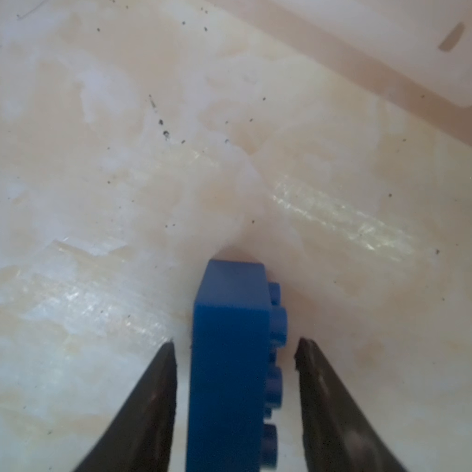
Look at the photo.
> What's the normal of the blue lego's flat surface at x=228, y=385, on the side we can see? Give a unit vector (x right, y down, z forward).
x=-0.03, y=0.21, z=-0.98
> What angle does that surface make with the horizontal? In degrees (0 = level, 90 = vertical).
1 deg
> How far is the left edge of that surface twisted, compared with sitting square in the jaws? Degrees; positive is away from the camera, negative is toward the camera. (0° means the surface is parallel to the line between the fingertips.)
2
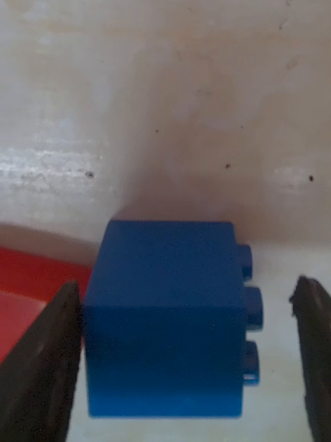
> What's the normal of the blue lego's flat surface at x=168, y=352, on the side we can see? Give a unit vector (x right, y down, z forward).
x=-0.05, y=0.48, z=-0.88
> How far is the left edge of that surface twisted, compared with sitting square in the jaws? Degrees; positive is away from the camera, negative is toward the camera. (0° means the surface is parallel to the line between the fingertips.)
1
